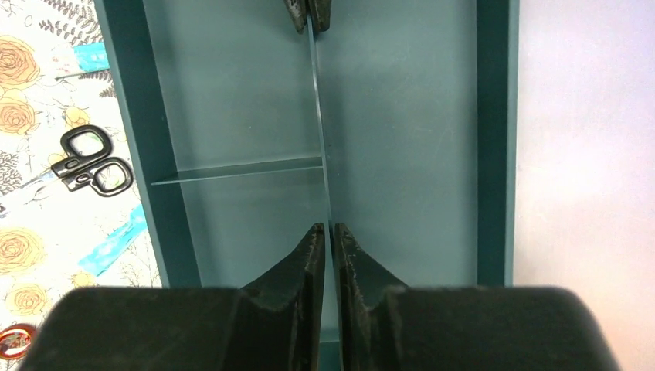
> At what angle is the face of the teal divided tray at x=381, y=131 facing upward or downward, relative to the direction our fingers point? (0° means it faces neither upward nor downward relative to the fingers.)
upward by 37 deg
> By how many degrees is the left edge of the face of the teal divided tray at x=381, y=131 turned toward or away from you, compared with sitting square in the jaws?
toward me by 2 deg
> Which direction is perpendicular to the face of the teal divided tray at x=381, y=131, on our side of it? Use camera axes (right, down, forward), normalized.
x=0.01, y=0.21, z=-0.98
